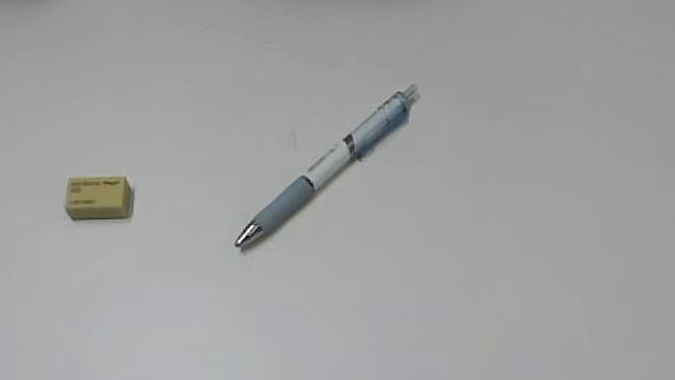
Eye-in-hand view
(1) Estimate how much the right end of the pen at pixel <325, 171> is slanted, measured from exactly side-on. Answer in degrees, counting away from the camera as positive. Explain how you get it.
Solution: Ends: right <420, 92>; left <235, 246>
Axis, left to right (right, down, forward): x=0.69, y=-0.58, z=0.44
Result: 27
